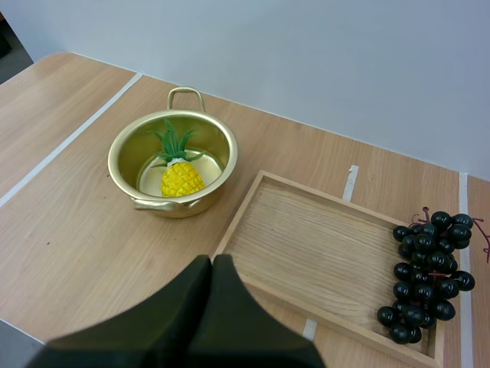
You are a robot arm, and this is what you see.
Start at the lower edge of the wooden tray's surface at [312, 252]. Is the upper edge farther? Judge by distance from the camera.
Yes.
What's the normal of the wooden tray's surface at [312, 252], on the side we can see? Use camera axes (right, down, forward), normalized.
[0.02, -0.58, -0.81]
